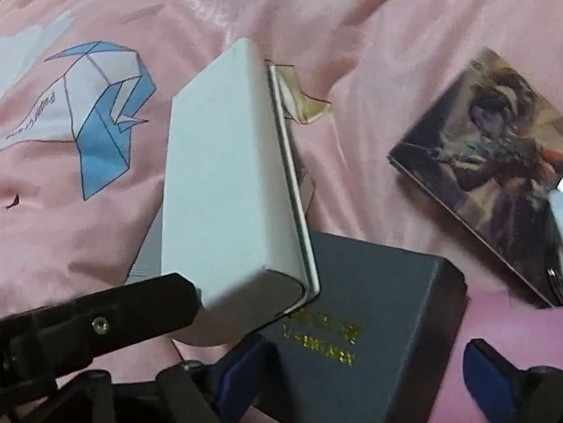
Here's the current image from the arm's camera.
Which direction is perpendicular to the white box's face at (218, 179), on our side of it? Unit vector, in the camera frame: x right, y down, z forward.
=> (-0.61, -0.44, -0.66)
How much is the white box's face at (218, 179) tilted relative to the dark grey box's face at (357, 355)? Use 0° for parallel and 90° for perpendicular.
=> 2 deg
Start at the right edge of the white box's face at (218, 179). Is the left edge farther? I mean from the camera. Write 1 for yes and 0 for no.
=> 1
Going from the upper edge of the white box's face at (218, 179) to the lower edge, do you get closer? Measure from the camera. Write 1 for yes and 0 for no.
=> 1
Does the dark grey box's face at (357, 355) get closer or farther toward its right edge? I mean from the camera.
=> closer
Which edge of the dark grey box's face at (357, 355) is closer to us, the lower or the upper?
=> the lower edge
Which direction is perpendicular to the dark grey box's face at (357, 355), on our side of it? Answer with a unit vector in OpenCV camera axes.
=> (-0.59, -0.42, -0.69)
